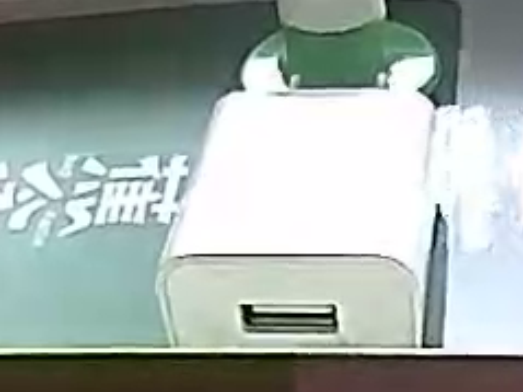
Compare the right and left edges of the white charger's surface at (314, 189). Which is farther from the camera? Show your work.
Normal (right, down, forward): [-0.12, -0.79, -0.60]
Result: left
